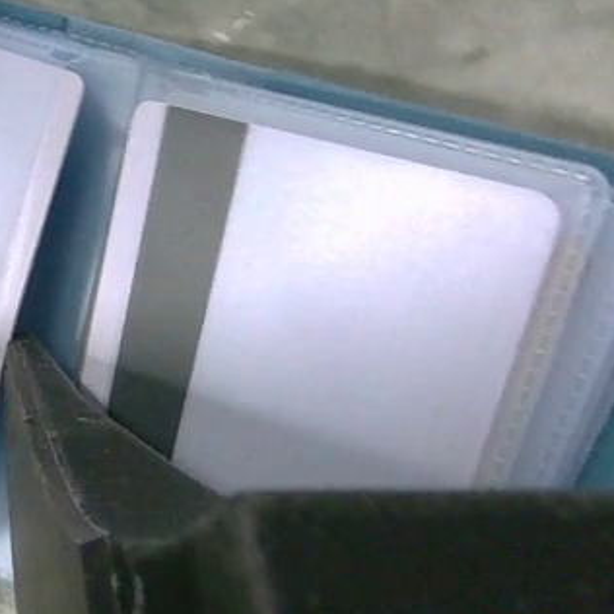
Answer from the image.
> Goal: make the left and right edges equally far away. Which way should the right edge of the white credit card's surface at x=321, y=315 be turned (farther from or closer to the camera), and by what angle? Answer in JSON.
{"turn": "farther", "degrees": 20}
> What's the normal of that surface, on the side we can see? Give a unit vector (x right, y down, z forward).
x=-0.35, y=0.10, z=-0.93
